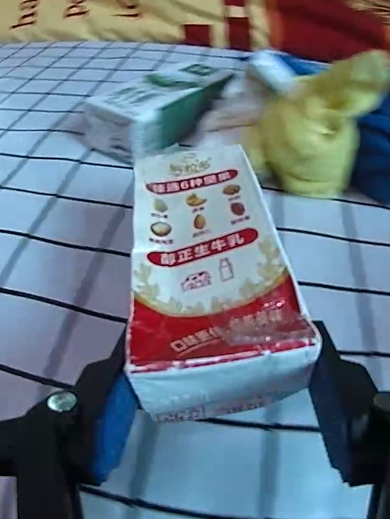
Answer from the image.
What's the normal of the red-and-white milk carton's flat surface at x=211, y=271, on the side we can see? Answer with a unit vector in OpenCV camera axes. [-0.12, -0.66, -0.74]
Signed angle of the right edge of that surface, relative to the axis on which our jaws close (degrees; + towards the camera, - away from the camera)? 5
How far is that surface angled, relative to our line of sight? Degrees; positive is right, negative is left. -6
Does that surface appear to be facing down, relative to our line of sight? no
